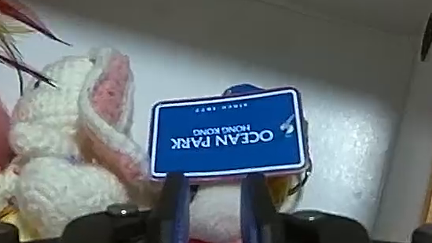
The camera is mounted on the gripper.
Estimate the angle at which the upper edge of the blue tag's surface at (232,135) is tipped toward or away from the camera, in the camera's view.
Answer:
33 degrees away from the camera.
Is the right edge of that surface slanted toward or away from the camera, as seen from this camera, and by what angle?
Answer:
8 degrees toward the camera.
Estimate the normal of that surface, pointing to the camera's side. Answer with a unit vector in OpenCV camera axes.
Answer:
(-0.14, -0.56, -0.82)
